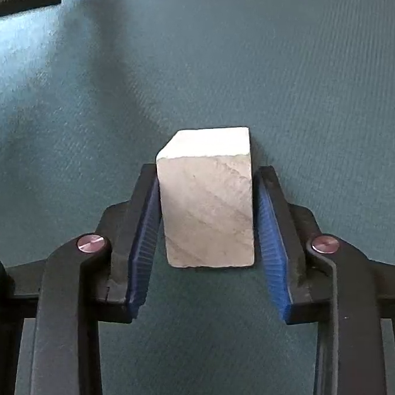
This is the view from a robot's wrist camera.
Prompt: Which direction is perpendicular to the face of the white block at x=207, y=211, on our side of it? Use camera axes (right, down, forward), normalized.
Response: x=-0.09, y=0.33, z=-0.94

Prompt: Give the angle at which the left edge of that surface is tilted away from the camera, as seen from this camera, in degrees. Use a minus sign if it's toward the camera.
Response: 4

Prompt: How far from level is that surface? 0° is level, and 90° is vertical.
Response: 42°

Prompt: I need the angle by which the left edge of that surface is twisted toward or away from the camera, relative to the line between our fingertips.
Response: 4° away

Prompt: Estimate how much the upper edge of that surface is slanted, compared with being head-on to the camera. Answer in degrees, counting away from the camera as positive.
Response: -21

